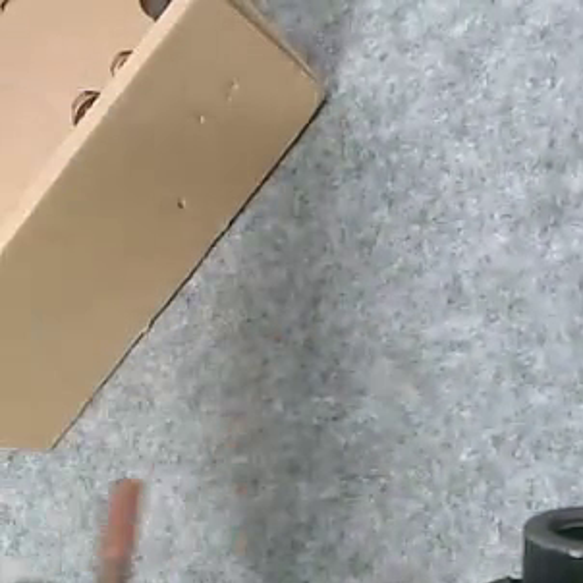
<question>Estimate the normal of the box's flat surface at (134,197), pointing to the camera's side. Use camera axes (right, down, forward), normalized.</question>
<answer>x=0.54, y=0.55, z=-0.64</answer>
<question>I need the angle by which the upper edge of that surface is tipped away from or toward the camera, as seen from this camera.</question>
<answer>toward by 33°</answer>
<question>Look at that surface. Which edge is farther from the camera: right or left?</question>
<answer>right</answer>
